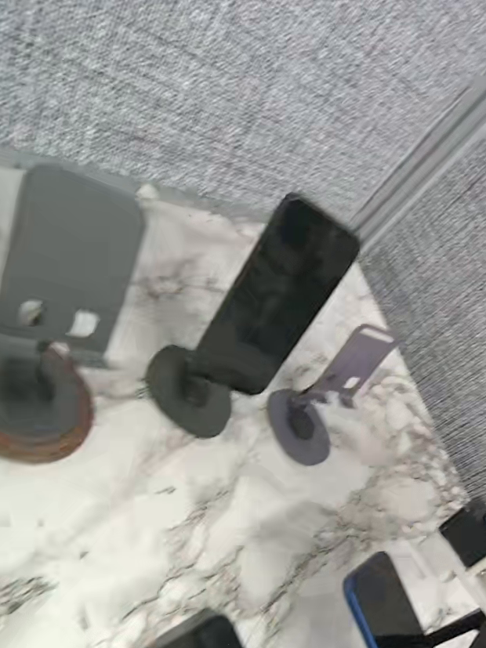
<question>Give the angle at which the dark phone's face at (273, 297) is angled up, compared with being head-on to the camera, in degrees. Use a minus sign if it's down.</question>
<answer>-34</answer>
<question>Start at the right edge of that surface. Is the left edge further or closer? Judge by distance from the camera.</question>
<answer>closer</answer>
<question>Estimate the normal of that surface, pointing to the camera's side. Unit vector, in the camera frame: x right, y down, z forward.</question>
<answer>(0.25, 0.57, -0.79)</answer>
